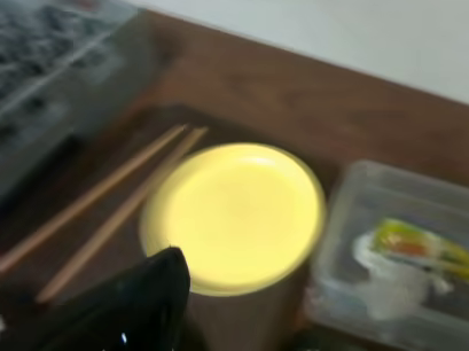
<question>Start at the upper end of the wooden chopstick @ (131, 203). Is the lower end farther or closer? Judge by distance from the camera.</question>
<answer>closer</answer>
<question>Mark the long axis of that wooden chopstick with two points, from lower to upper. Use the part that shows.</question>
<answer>(38, 302) and (203, 126)</answer>
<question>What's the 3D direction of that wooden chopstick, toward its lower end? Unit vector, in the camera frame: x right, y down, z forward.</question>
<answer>x=-0.53, y=0.73, z=-0.43</answer>
